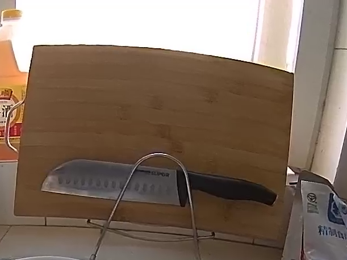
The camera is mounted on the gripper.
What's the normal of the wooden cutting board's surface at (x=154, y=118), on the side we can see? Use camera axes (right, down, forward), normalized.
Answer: [0.07, -0.23, -0.97]
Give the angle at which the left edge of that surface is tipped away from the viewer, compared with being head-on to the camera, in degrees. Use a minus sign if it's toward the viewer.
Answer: -1
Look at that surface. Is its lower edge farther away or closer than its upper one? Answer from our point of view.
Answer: closer
